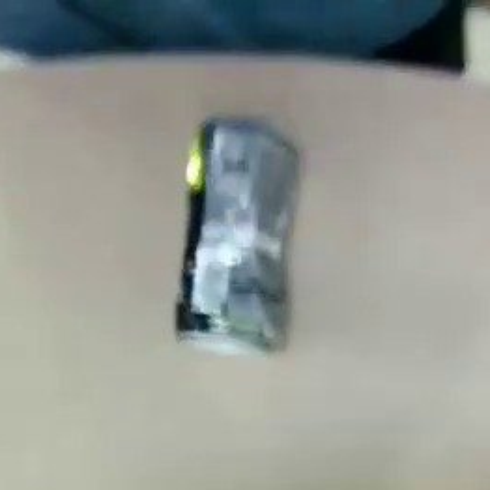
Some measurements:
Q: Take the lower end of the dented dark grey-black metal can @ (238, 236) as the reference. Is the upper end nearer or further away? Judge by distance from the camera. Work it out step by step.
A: Ends: upper (246, 119); lower (229, 352)
Axis, lower to upper (right, down, forward): (0.08, -0.98, 0.20)
Result: Further away
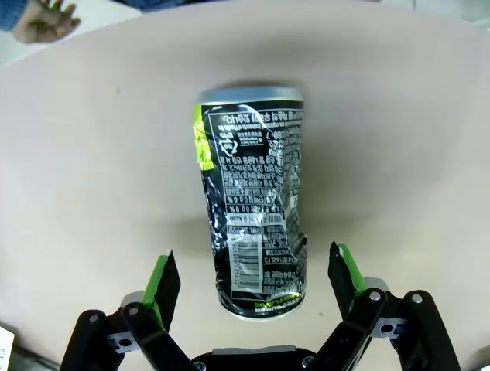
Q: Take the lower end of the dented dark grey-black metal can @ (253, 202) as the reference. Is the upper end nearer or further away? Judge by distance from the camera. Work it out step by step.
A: Ends: upper (247, 85); lower (257, 319)
Axis, lower to upper (right, down, forward): (-0.05, -0.97, -0.25)
Result: Nearer
